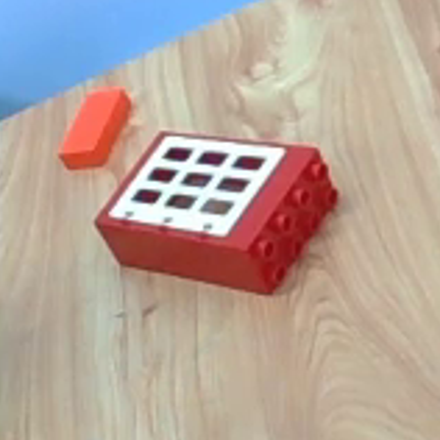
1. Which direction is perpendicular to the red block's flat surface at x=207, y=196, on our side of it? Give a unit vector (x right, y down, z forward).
(-0.36, -0.68, -0.63)
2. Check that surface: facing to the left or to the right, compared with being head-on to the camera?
Left.
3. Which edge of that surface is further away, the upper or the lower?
Upper.
